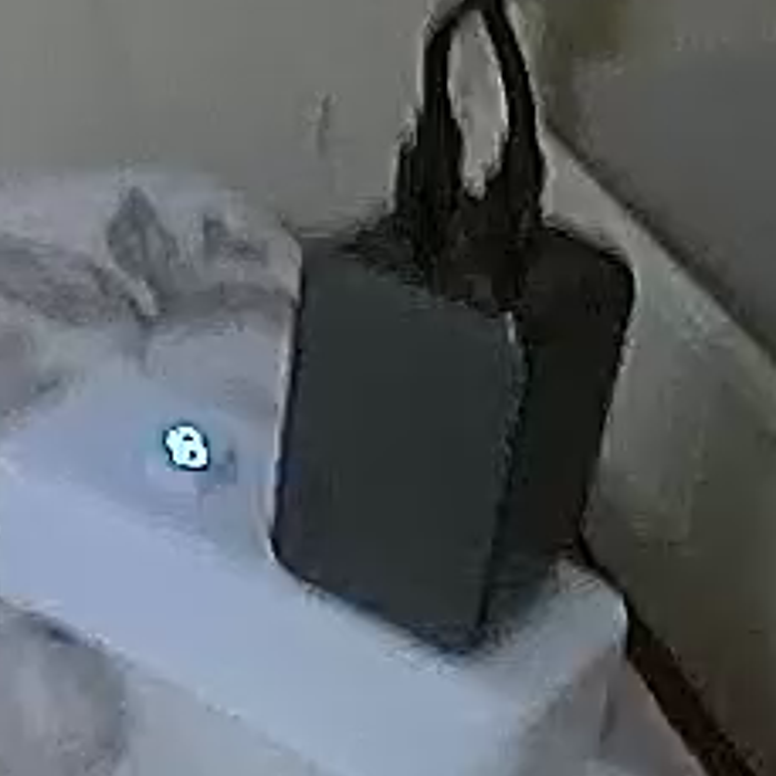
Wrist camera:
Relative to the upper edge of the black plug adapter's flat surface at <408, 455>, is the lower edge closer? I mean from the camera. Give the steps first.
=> Normal (right, down, forward): [-0.47, 0.43, -0.77]
Result: No
